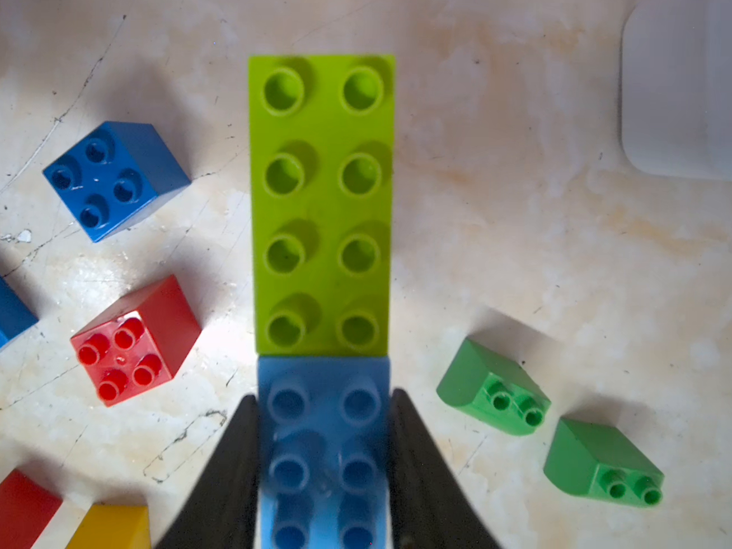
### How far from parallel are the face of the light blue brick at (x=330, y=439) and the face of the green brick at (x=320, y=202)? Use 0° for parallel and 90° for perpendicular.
4 degrees

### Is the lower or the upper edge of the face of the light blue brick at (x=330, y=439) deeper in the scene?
lower

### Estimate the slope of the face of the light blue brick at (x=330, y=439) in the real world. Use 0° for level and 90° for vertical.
7 degrees

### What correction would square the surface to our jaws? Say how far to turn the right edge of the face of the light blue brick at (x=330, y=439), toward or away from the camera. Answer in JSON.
{"turn": "none", "degrees": 0}

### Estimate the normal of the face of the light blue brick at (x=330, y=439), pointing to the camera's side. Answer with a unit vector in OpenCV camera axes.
(0.14, 0.20, -0.97)

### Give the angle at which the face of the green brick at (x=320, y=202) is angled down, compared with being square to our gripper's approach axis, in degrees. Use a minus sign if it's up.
-20

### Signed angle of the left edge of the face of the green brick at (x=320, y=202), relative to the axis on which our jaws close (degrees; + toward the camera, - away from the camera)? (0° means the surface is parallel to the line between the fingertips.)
-1

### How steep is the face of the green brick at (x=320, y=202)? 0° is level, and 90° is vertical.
3 degrees

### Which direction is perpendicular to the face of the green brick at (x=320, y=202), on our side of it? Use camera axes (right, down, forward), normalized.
(0.11, 0.28, -0.95)

